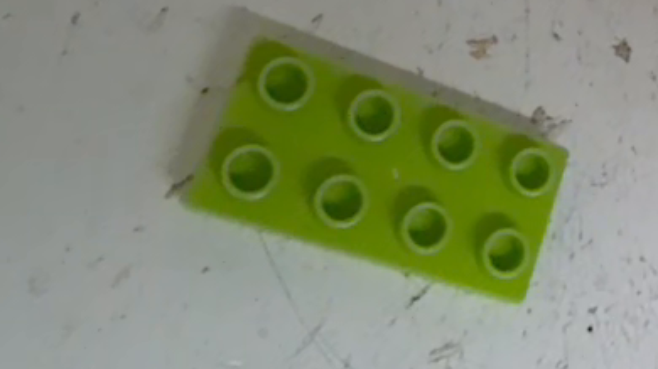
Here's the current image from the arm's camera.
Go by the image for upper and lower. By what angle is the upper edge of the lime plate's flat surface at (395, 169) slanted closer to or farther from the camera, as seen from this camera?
5 degrees farther from the camera
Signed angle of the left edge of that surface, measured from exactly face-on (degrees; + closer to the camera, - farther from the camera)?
11
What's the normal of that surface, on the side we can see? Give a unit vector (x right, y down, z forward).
x=0.14, y=-0.08, z=-0.99
